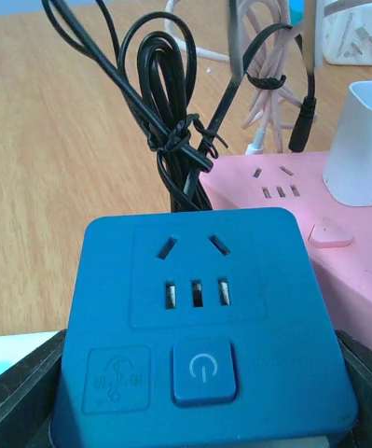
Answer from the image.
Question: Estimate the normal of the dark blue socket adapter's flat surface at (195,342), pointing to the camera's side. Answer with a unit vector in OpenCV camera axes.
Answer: [-0.02, -0.66, -0.76]

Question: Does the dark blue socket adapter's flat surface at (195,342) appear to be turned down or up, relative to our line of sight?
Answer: up

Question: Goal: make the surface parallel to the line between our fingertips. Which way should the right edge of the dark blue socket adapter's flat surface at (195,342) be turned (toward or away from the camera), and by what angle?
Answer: turn it toward the camera by 1°

